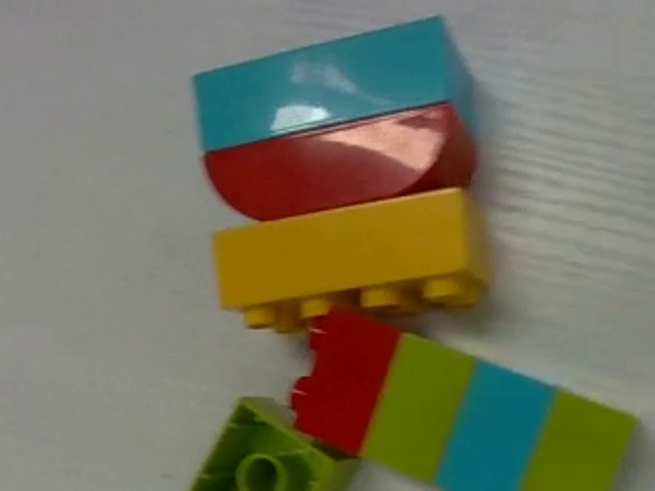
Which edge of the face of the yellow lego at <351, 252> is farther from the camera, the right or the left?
left
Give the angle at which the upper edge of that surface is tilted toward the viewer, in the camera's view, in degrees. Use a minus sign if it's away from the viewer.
-10
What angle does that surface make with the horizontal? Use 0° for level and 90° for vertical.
1 degree
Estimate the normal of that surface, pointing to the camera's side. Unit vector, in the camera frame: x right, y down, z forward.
(-0.36, -0.17, -0.92)
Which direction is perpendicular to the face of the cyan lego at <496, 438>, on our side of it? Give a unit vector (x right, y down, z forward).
(-0.37, -0.17, -0.91)
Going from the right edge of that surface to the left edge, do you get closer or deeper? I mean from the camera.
deeper
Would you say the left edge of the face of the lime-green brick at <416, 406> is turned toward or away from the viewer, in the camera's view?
away
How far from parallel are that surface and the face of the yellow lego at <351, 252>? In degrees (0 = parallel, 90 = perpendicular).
1 degree
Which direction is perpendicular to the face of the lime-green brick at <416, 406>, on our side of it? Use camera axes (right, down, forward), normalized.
(-0.37, -0.18, -0.91)
